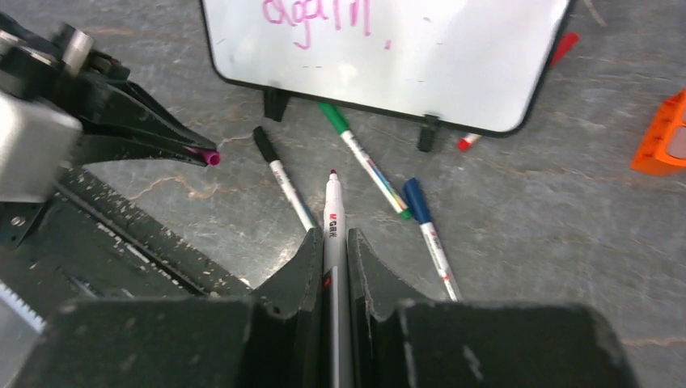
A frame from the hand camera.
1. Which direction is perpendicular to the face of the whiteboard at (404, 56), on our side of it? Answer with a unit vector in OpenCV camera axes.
[-0.36, 0.57, -0.74]
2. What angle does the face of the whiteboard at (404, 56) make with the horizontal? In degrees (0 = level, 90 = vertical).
48°.
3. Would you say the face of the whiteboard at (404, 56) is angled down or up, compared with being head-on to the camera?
Down.
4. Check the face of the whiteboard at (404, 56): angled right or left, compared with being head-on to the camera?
Left.
